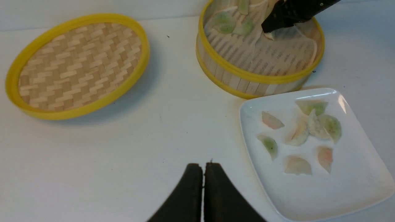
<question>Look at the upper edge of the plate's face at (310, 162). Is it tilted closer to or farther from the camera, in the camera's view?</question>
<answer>Farther</answer>
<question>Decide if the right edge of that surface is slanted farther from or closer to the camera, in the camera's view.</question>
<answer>Farther</answer>
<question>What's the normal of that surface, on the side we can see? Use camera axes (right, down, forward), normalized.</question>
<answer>(0.11, -0.51, -0.85)</answer>
